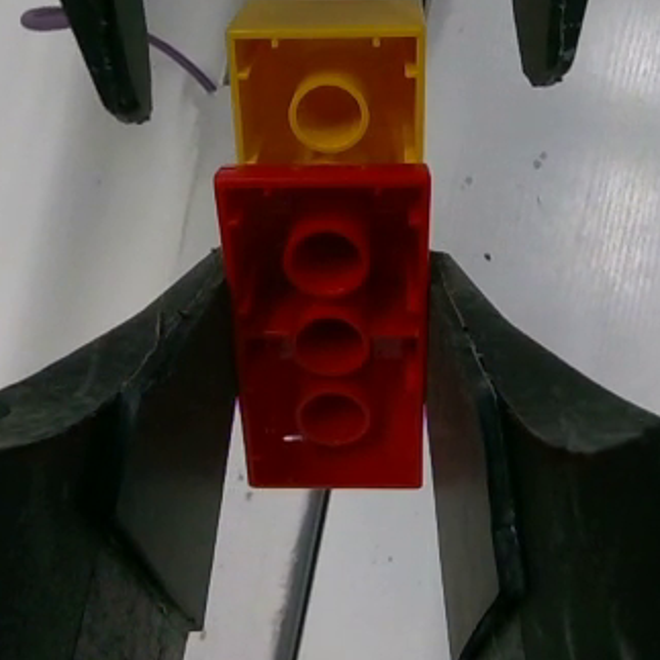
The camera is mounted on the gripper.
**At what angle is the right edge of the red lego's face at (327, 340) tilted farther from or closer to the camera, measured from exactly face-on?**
Closer to the camera by 5 deg

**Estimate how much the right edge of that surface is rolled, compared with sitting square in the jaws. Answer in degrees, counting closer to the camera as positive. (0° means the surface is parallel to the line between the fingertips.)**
1

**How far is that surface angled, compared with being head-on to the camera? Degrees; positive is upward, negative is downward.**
-37

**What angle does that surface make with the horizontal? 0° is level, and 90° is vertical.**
48 deg

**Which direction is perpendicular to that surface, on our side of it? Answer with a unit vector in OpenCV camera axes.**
[-0.07, 0.59, -0.81]

